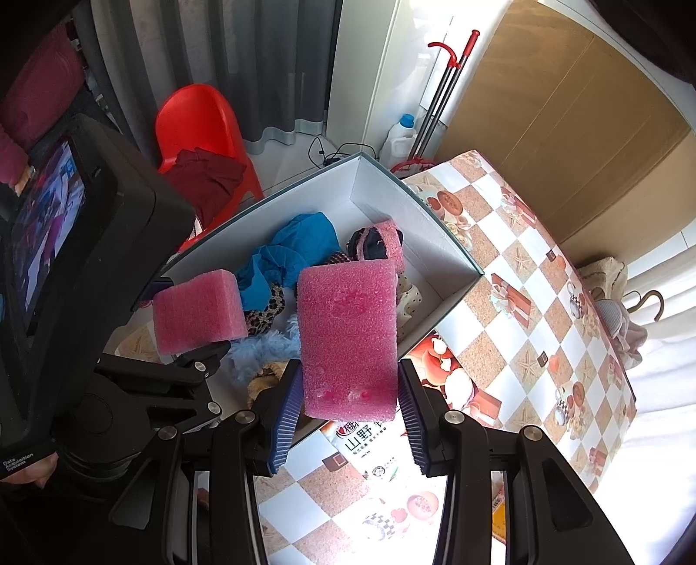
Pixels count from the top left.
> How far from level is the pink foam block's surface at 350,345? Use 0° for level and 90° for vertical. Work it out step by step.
Normal (right, down, forward): x=-0.21, y=-0.14, z=-0.97
Up: x=0.13, y=-0.36, z=-0.93
Result: 23 degrees
